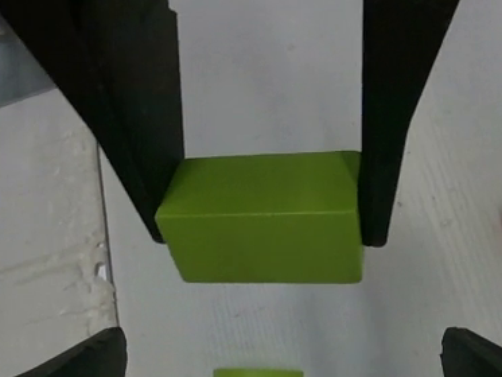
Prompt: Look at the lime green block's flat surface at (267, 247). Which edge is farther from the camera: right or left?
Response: The left edge

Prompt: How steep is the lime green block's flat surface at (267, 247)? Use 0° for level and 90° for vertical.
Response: 59°

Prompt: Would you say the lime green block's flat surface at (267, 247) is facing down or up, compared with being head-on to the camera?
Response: Down

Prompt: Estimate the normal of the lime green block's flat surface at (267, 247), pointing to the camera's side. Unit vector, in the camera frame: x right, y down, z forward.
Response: (-0.16, 0.59, -0.79)

